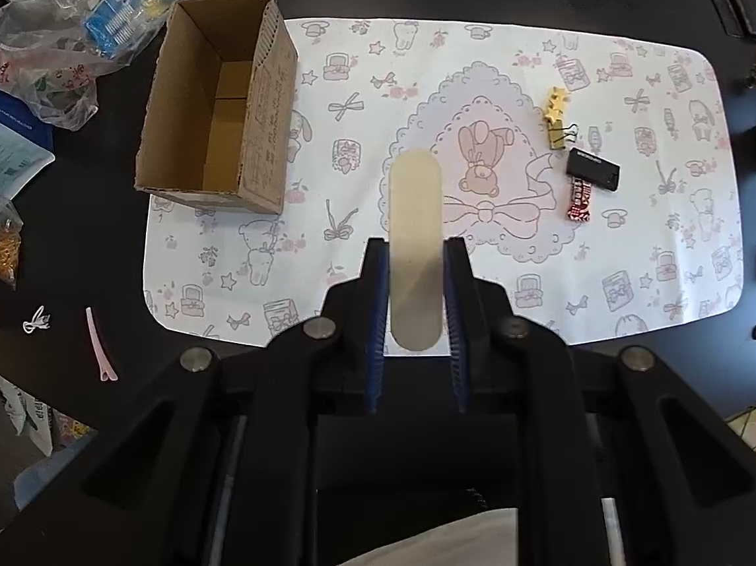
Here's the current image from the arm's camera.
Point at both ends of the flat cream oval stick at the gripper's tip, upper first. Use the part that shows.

416,148 and 417,351

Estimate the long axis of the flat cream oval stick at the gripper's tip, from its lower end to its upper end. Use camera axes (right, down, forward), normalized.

x=-0.01, y=-0.98, z=-0.21

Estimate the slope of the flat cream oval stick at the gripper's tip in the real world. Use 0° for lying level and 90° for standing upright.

9°

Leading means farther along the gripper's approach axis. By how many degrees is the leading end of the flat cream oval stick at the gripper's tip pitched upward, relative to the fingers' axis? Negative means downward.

67

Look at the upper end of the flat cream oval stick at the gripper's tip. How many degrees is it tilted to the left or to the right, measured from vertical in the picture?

0°

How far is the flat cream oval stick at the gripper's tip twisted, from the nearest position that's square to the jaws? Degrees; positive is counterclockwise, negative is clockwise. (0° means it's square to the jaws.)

1

